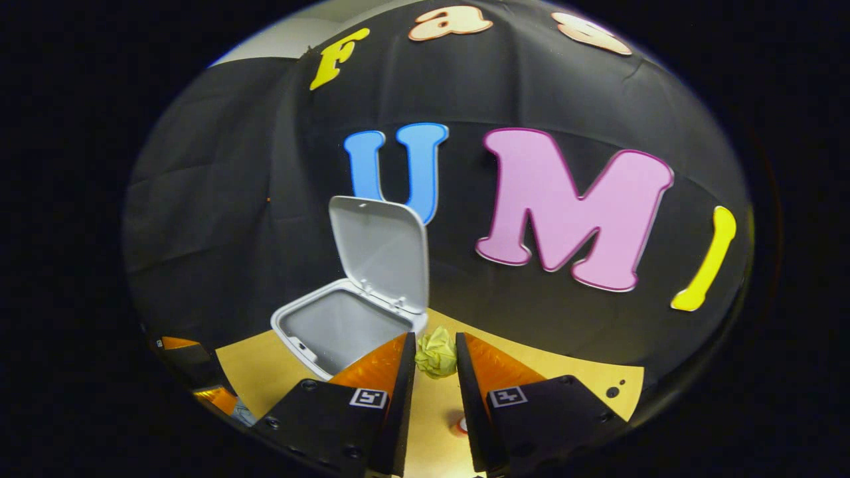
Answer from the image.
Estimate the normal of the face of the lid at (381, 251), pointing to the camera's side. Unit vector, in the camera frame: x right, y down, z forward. (-0.53, 0.38, -0.76)
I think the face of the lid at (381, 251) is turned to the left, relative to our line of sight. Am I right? Yes.
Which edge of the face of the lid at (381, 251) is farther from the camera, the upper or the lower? The lower edge.
